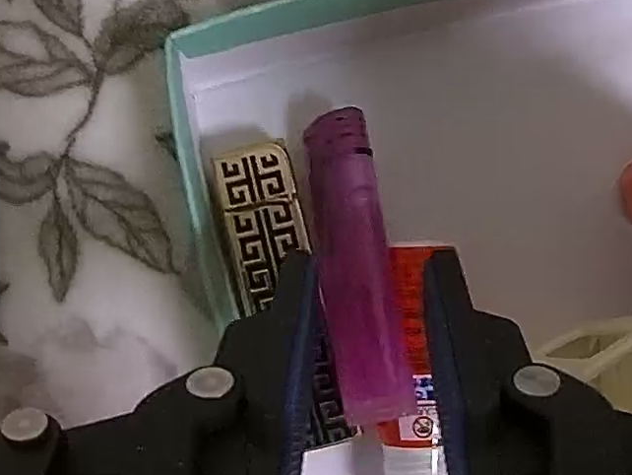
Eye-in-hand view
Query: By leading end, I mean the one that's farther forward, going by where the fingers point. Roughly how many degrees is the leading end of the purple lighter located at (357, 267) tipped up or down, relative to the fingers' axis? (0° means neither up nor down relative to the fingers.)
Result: 49 degrees up
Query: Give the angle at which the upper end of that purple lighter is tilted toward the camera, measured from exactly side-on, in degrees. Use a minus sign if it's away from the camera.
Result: -12
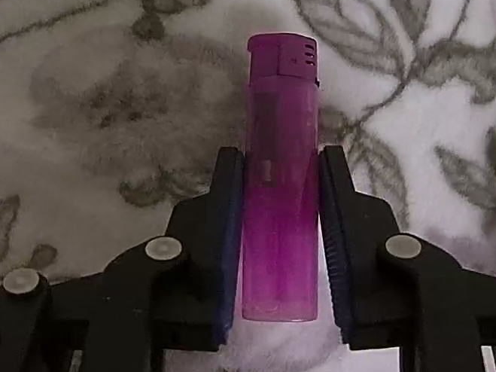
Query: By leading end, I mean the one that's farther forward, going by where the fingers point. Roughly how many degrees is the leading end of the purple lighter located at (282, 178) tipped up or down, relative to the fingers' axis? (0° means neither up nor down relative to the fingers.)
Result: 49 degrees up
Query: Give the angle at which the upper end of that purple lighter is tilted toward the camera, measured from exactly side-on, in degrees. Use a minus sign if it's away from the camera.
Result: -10
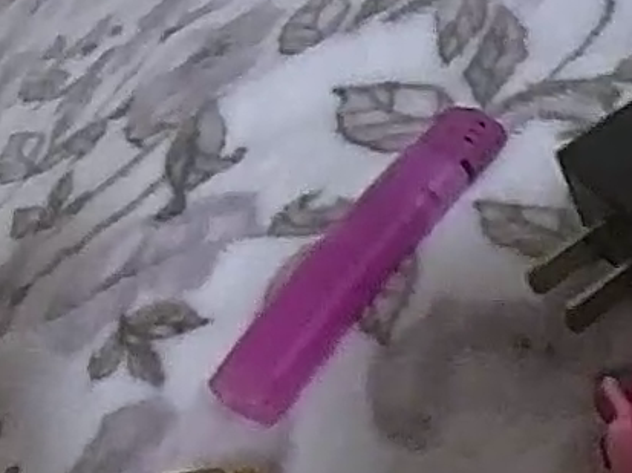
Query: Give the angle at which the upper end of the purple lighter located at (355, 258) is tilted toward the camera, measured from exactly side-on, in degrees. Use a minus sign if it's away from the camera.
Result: -21
